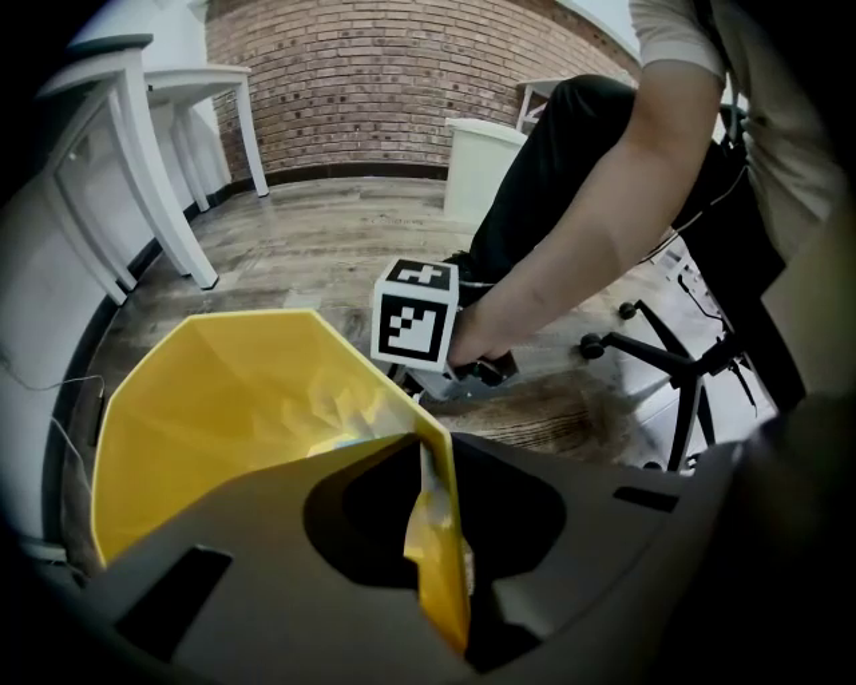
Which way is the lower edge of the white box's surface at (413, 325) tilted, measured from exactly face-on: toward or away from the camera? Away
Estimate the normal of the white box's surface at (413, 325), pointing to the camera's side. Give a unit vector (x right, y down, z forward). [-0.07, 0.41, -0.91]
